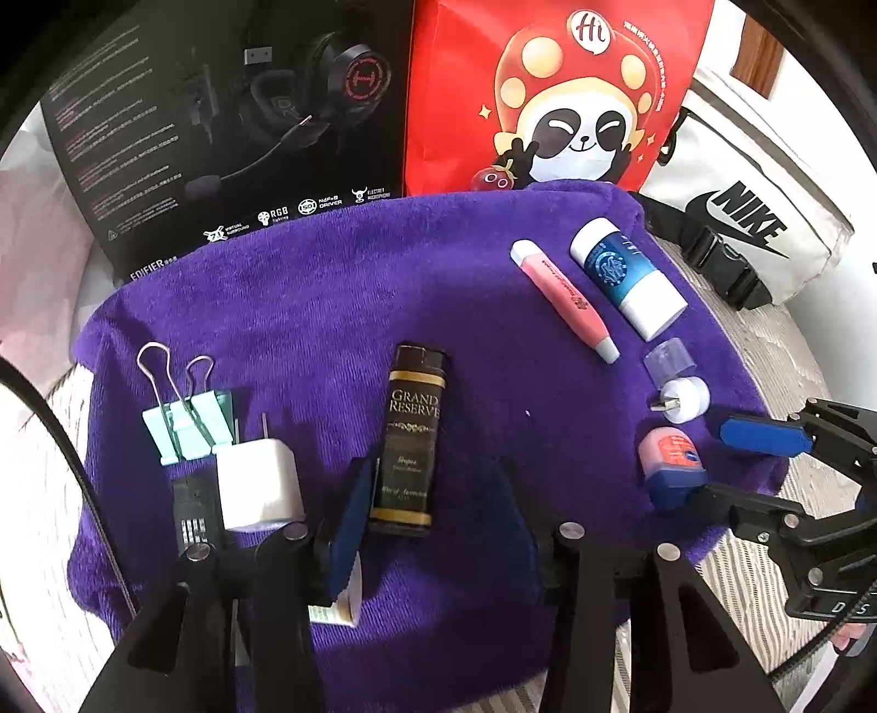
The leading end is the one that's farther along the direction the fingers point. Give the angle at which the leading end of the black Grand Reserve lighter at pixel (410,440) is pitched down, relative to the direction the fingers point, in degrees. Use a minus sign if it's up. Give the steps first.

Ends: upper (425,345); lower (395,534)
Axis, lower to upper (right, down, forward): (0.12, -0.85, 0.52)
Fingers: (-0.03, -0.19, 0.98)
Result: -47

